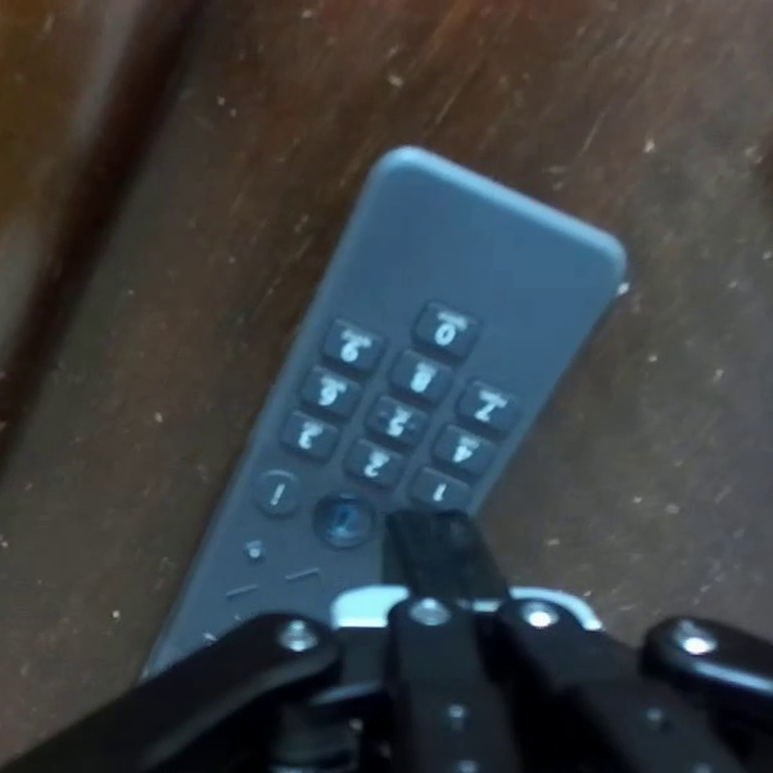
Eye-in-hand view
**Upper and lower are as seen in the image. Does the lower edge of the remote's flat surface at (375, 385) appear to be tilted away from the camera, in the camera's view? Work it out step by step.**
Normal (right, down, forward): [0.02, 0.38, -0.93]
Result: yes

